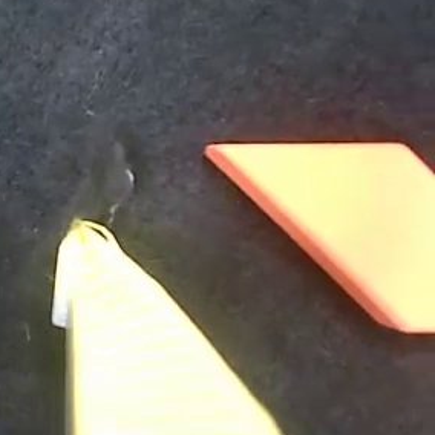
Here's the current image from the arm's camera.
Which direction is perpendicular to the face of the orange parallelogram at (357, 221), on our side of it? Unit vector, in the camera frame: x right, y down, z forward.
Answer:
(0.35, 0.06, -0.93)
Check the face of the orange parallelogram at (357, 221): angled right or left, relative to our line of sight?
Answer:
Right
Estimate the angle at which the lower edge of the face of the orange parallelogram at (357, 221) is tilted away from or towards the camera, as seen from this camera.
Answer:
Away by 3°
